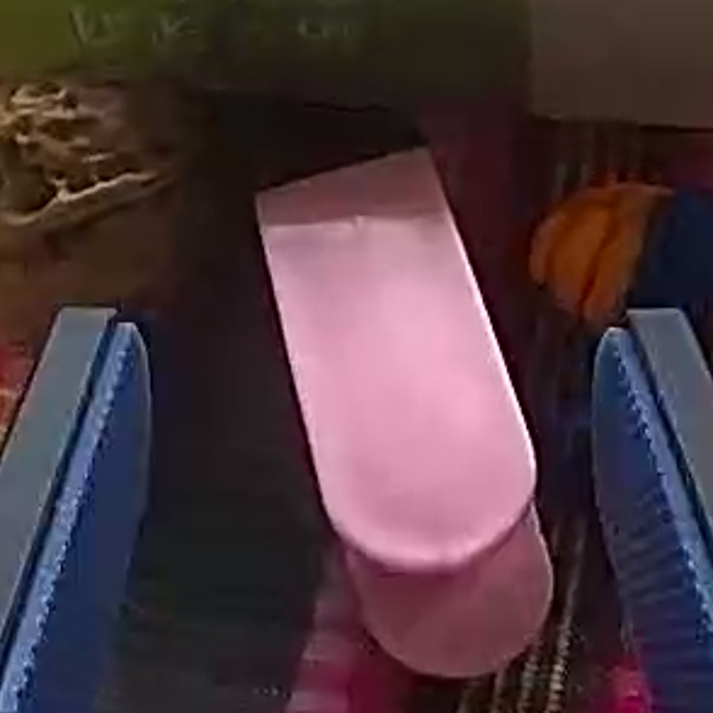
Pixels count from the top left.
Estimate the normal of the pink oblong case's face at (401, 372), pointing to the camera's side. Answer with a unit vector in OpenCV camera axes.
[-0.17, -0.54, -0.82]

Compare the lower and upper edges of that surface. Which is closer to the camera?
Lower.

